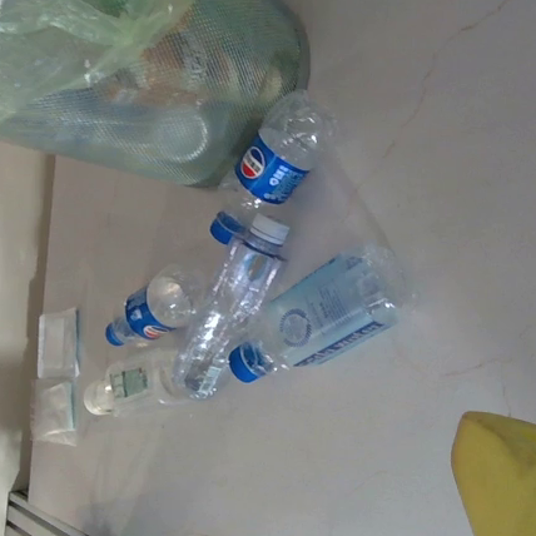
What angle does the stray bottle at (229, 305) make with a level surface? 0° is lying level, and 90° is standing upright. 5°
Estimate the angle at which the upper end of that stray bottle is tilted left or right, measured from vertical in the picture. 29° right
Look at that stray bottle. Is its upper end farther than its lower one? nope
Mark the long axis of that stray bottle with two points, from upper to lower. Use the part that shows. (276, 220) and (181, 391)
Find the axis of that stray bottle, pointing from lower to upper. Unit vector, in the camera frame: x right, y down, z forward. (0.49, -0.86, -0.15)
